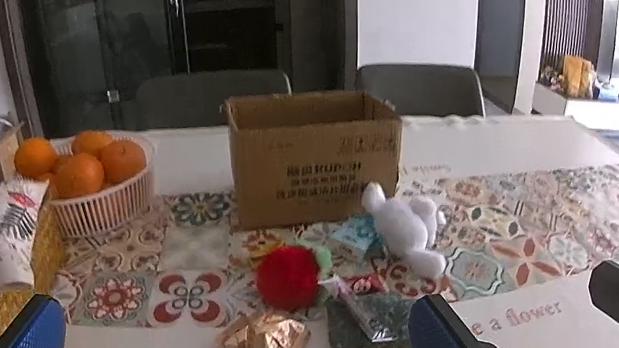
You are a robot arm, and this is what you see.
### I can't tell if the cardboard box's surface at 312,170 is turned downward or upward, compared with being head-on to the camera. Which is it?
Downward.

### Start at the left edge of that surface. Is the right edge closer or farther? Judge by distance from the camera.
Farther.

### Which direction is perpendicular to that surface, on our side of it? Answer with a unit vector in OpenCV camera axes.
[0.20, 0.48, -0.85]

